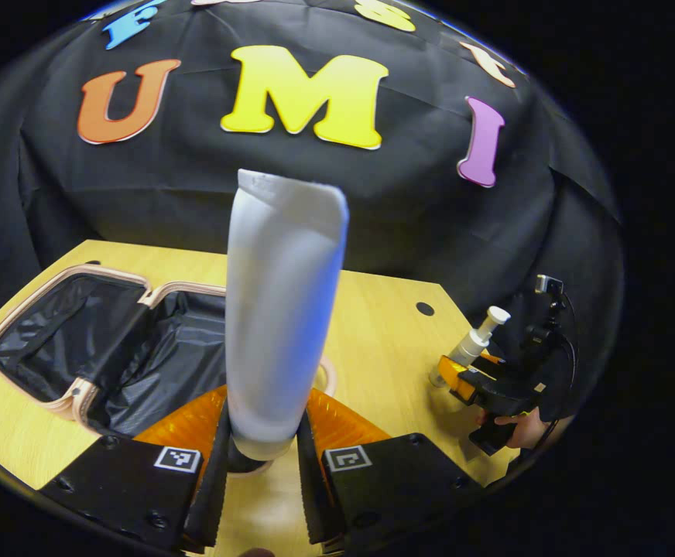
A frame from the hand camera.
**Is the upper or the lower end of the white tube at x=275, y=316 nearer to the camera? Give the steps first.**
Ends: upper x=290, y=172; lower x=258, y=460
Axis, lower to upper (right, down, forward): (0.16, -0.95, -0.28)
Result: the upper end

